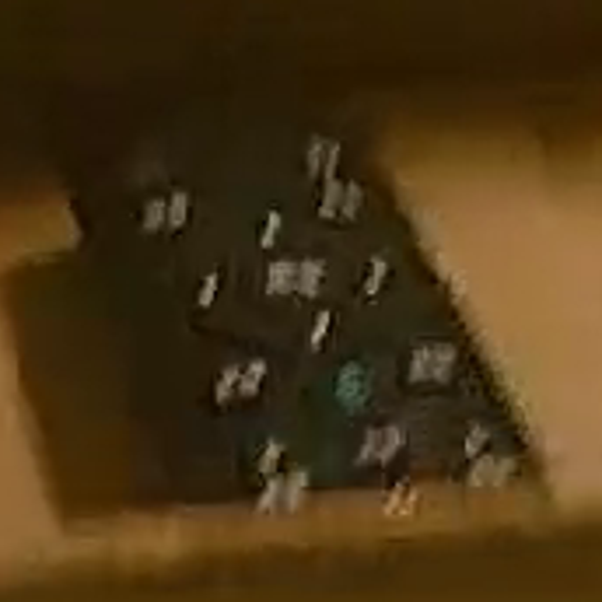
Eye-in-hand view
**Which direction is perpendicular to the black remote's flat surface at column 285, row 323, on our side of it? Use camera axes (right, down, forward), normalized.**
(0.01, -0.78, -0.63)

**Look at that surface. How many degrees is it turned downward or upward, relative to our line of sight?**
up by 50°

